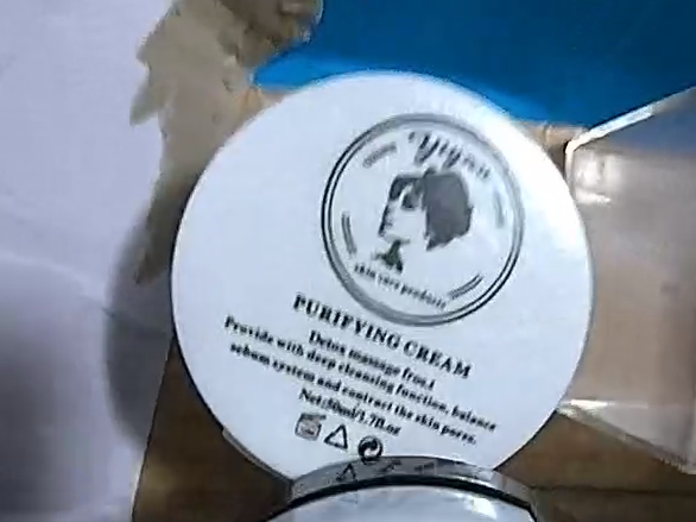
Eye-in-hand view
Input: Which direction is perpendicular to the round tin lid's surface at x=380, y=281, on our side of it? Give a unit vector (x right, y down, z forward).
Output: x=0.17, y=-0.03, z=-0.98
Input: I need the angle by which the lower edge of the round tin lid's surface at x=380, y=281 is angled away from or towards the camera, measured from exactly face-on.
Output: 0 degrees
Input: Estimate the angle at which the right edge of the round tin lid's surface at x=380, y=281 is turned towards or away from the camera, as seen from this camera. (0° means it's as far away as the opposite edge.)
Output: 13 degrees away from the camera
